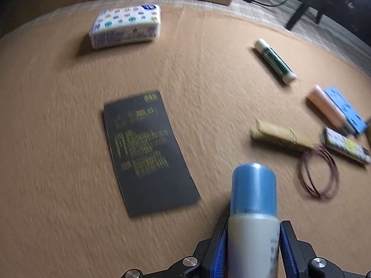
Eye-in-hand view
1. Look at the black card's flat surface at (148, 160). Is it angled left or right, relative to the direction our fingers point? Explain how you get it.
Normal (right, down, forward): (0.12, -0.46, -0.88)
Fingers: (0.33, -0.09, 0.94)
Result: right
